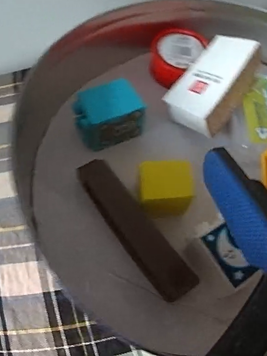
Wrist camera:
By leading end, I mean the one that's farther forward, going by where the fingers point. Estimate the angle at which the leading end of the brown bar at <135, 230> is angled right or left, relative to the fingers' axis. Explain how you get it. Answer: Ends: upper <87, 161>; lower <184, 294>
Axis, lower to upper (right, down, forward): (-0.56, -0.73, 0.39)
Fingers: (-0.16, -0.60, 0.78)
Result: 29° left.
